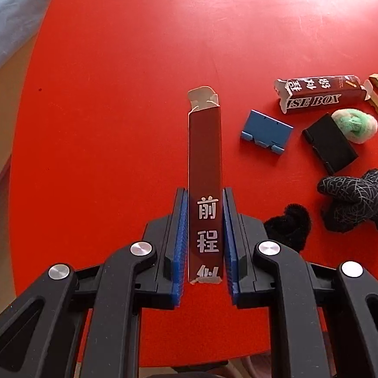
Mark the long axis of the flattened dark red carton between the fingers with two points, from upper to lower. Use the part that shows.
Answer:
(204, 86) and (207, 284)
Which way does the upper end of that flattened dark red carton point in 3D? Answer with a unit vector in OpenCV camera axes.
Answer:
[0.01, -0.97, 0.25]
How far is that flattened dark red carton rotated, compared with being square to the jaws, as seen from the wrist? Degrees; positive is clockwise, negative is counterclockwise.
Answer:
-1
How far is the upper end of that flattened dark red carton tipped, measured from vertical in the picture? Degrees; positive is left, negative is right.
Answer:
1
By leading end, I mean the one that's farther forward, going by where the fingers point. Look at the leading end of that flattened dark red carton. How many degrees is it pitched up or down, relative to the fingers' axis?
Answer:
Up by 48°
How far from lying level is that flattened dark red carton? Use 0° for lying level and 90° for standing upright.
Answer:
2°
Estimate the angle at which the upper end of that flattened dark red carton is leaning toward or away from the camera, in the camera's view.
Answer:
Away by 17°
